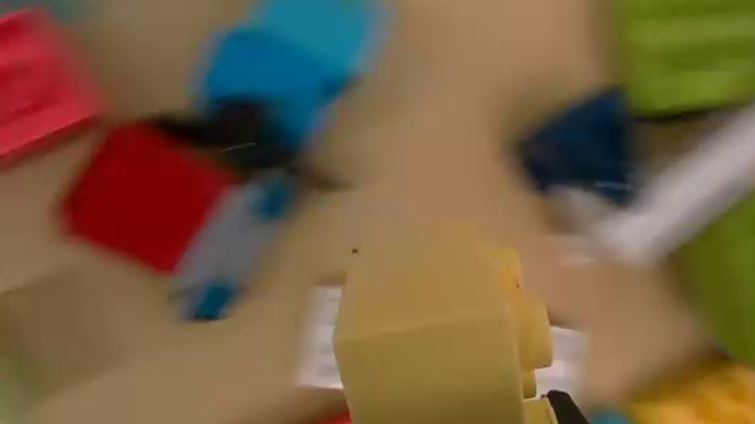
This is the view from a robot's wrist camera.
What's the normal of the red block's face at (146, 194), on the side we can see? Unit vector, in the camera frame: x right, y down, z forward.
x=0.09, y=0.05, z=-0.99
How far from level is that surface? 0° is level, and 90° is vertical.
6 degrees.
